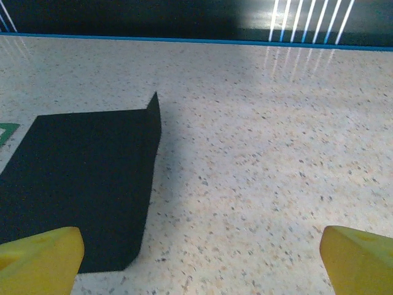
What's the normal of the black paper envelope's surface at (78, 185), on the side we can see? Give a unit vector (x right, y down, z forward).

x=-0.04, y=-0.70, z=-0.72

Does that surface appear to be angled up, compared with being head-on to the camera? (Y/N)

Y

